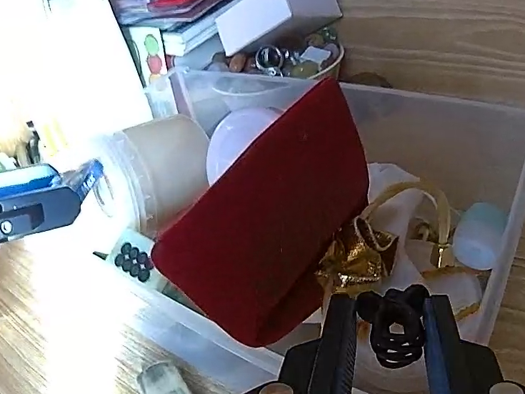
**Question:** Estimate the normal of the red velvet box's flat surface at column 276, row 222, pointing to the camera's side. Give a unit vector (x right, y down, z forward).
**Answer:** x=0.55, y=0.10, z=-0.83

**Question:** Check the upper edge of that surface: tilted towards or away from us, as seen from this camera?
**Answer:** towards

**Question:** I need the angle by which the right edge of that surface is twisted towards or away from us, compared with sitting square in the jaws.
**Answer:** away by 49°

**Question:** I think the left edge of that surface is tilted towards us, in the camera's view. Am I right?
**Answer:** yes

